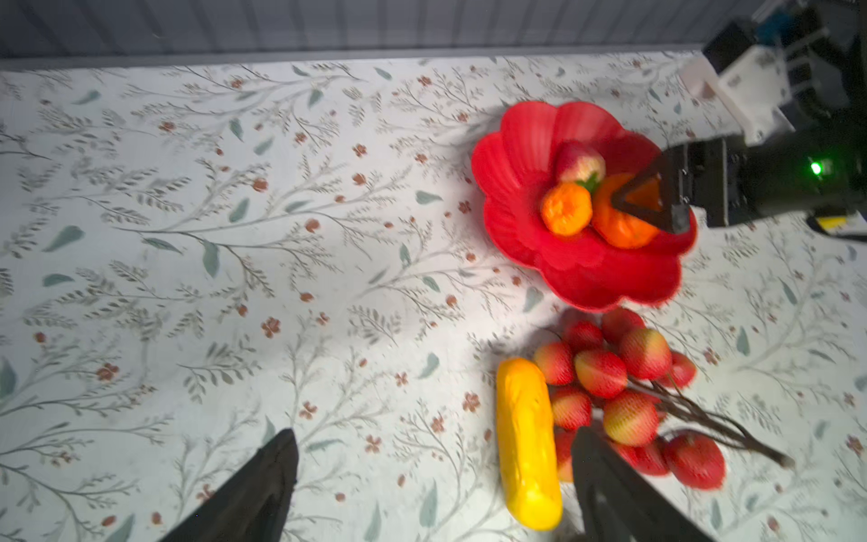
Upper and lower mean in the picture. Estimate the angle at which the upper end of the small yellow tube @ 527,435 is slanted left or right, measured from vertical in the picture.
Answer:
Left by 4°.
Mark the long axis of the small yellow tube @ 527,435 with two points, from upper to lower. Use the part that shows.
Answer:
521,358 and 534,529
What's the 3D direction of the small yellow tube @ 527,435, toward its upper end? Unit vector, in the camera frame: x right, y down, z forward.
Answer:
[0.03, -0.92, 0.39]
